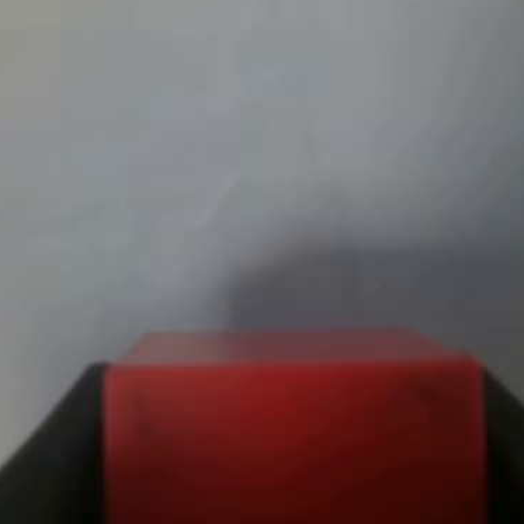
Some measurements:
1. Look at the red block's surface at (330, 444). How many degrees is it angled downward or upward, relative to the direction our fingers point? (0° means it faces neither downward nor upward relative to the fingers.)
upward by 24 deg
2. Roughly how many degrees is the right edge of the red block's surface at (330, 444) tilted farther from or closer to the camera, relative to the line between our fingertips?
closer to the camera by 1 deg
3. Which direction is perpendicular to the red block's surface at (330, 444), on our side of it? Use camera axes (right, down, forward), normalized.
[0.05, 0.07, -1.00]
